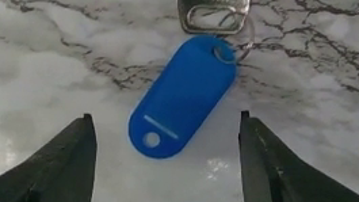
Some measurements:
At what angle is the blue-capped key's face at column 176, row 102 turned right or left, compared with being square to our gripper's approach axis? left by 3°
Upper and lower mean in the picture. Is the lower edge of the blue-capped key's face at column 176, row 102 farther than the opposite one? yep
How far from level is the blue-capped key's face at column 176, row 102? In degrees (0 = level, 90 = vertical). 4°
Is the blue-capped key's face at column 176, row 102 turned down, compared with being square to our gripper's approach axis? nope
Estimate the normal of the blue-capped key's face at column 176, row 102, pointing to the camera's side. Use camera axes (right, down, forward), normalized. [-0.05, 0.23, -0.97]
